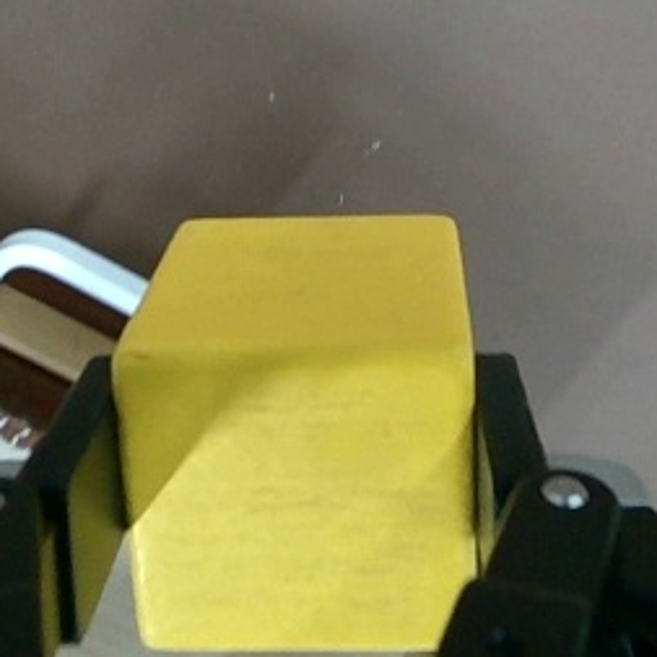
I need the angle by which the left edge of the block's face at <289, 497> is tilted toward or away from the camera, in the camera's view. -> 8 degrees away.
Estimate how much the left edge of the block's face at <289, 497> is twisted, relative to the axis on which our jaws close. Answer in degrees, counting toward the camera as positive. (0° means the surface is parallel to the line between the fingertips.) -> -3
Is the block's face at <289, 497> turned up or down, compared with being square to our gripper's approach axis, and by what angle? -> 2 degrees down.
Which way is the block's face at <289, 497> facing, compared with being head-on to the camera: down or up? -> Down.
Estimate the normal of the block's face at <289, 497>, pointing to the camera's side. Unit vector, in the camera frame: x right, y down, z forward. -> [-0.08, 0.42, -0.90]
